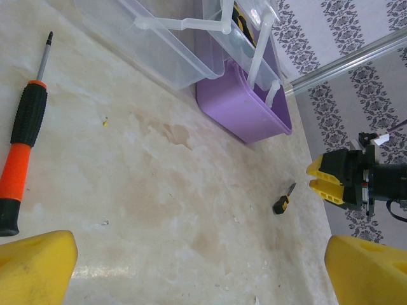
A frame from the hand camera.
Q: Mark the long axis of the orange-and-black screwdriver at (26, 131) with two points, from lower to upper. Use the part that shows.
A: (1, 236) and (50, 31)
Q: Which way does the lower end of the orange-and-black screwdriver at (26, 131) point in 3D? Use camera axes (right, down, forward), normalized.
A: x=0.13, y=0.88, z=-0.46
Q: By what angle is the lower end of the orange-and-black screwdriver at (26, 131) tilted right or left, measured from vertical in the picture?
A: left by 13°
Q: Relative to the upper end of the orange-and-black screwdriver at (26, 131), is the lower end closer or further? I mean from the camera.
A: closer
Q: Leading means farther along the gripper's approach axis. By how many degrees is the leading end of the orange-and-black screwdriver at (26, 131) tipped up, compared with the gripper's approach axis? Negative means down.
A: 37
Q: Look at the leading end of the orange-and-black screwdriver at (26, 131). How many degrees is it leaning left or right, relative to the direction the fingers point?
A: left by 9°
